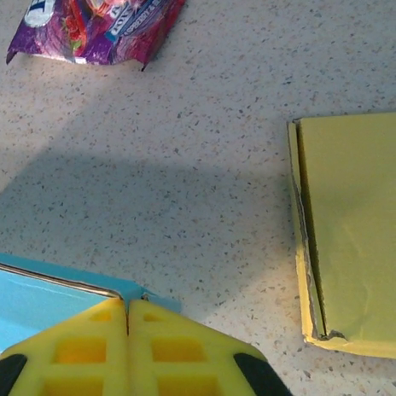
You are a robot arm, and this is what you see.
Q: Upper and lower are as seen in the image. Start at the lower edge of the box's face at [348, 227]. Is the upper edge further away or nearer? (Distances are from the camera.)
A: further away
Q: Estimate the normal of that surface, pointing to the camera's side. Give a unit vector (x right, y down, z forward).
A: [-0.02, -0.31, -0.95]
